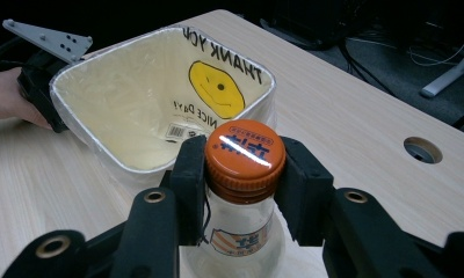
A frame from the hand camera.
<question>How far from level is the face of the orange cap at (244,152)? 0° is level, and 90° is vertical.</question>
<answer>6°.</answer>
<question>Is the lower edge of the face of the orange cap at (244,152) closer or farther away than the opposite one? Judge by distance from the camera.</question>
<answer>Closer.</answer>
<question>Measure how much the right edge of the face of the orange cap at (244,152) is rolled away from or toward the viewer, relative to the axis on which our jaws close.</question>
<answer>1° away.</answer>
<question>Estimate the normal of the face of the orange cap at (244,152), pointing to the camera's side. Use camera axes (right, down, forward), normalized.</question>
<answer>(0.06, -0.72, -0.69)</answer>
